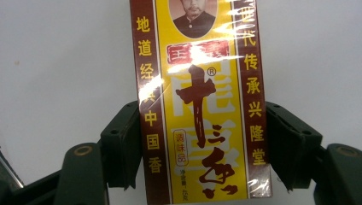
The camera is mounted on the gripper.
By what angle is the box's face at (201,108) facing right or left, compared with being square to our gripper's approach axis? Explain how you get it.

Normal (right, down, forward): (-0.03, -0.02, -1.00)
Fingers: (0.00, -0.30, 0.95)
Result: Left by 2 degrees

